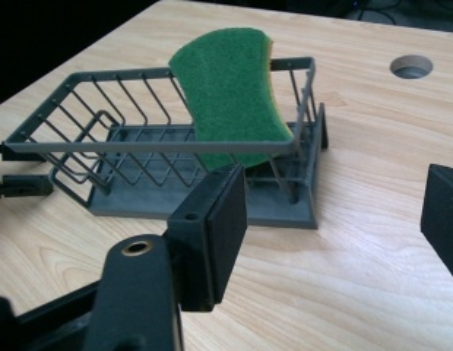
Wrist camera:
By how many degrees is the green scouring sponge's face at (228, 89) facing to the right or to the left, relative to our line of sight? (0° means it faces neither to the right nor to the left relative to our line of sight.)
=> 25 deg left.
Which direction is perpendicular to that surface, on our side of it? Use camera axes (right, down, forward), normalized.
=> (-0.43, 0.08, -0.90)
